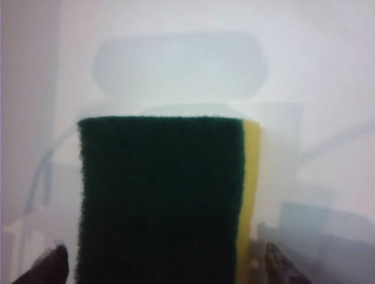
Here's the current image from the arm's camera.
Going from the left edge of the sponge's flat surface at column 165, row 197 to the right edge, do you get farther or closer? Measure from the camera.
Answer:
Closer
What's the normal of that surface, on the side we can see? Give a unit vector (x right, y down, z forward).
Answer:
(-0.41, 0.02, -0.91)
